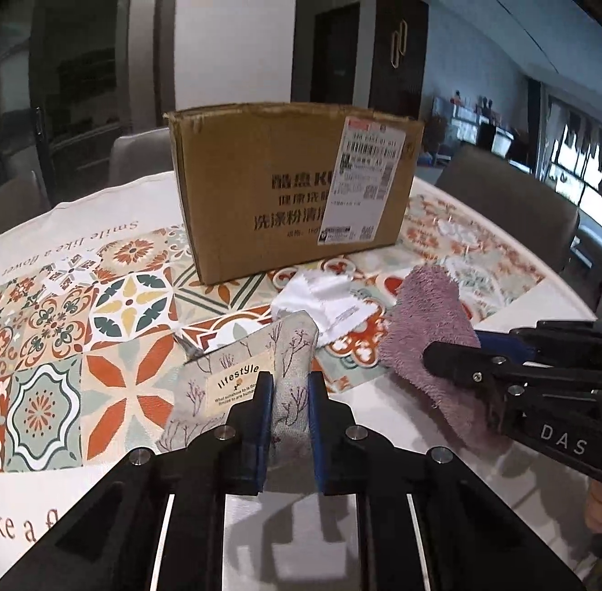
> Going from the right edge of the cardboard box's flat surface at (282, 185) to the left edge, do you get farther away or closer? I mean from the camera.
closer
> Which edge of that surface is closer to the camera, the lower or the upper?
upper
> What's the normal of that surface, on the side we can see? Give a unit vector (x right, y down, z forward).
[0.43, 0.63, -0.64]
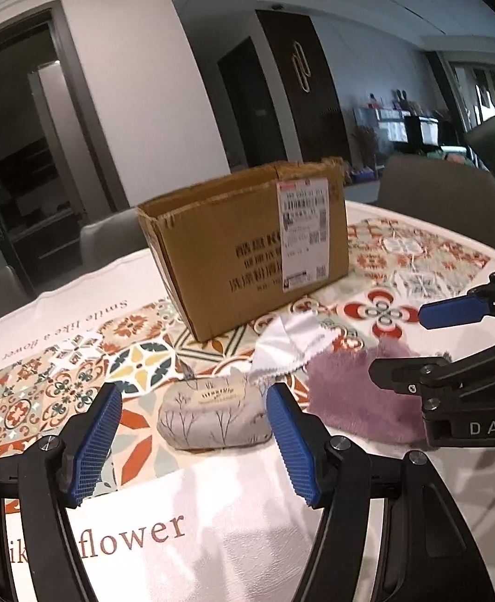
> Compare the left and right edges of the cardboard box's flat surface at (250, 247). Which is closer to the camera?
left
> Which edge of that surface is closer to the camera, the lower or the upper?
upper
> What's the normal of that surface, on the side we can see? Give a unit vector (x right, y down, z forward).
[0.46, 0.42, -0.79]
